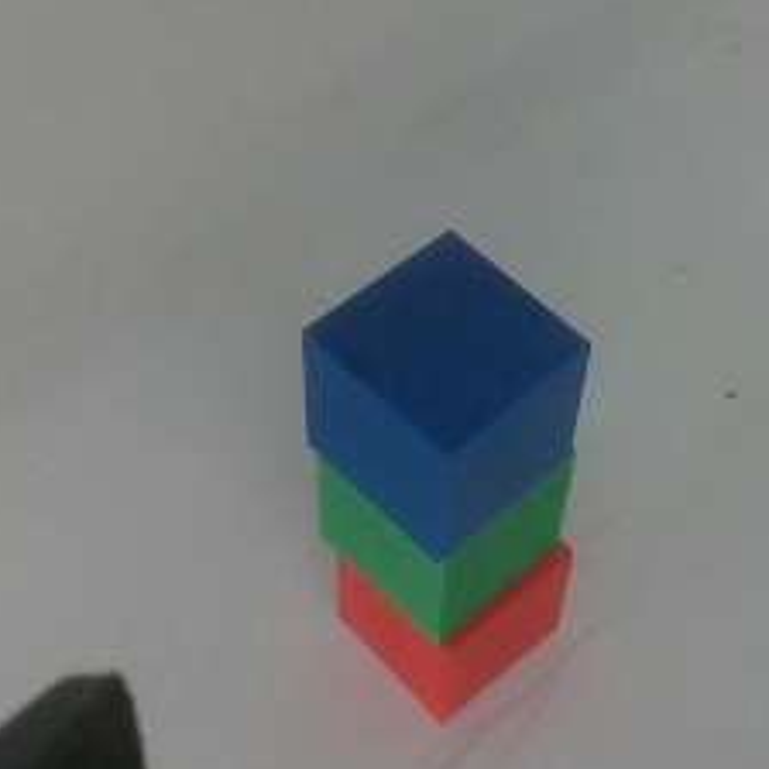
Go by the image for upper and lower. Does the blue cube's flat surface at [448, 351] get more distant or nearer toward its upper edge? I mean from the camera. More distant.
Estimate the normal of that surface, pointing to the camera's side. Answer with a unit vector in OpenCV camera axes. x=-0.03, y=-0.53, z=-0.85
